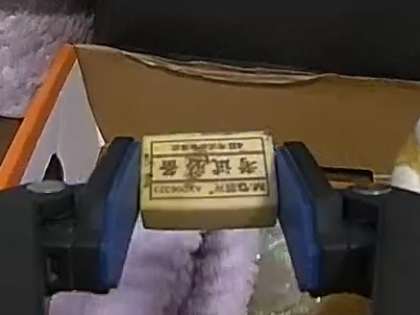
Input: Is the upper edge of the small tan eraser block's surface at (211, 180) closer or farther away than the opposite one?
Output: Farther away
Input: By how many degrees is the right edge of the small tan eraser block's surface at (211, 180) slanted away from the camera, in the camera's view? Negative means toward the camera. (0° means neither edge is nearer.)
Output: -2
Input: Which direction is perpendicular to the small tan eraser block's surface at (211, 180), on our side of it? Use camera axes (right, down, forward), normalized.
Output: x=-0.03, y=-0.66, z=-0.75
